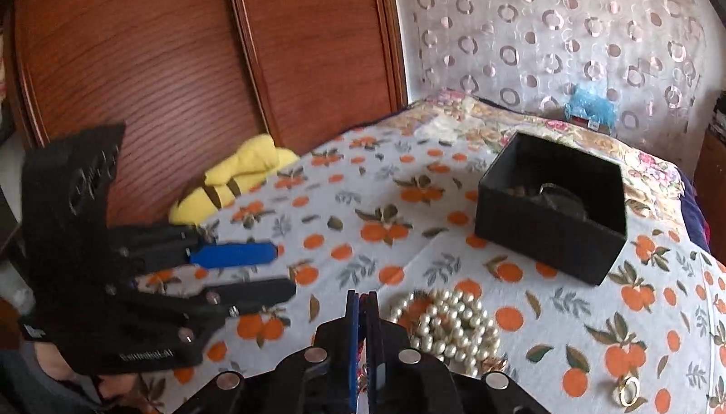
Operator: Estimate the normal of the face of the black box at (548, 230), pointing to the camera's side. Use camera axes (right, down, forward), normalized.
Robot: x=-0.64, y=0.55, z=-0.54
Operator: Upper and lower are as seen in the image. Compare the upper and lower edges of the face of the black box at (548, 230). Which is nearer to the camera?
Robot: The upper edge
